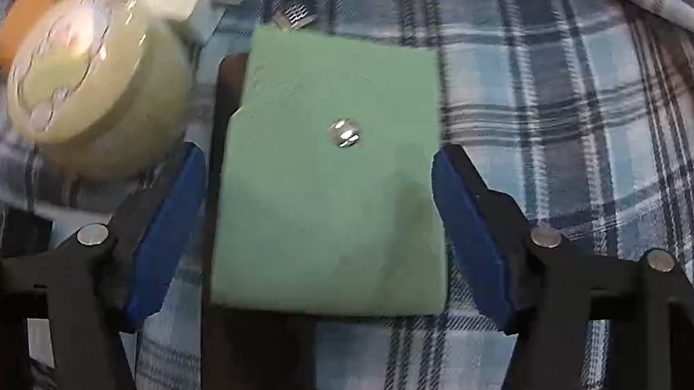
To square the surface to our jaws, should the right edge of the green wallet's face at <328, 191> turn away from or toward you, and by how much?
Turn it 3° toward me.
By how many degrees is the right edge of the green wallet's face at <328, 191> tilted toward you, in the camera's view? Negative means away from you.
-5
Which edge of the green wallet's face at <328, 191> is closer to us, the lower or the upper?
Lower.
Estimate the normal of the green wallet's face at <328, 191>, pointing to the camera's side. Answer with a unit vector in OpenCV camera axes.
x=0.12, y=-0.20, z=-0.97
